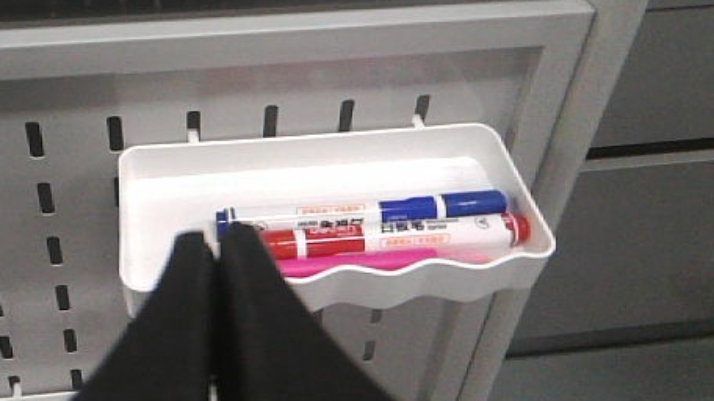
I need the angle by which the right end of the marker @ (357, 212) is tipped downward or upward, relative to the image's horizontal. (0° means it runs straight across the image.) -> Up by 4°.
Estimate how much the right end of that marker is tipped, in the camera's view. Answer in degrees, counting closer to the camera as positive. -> -13
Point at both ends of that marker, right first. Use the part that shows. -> (507, 201) and (216, 223)
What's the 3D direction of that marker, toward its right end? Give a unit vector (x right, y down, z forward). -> [0.97, -0.09, 0.22]
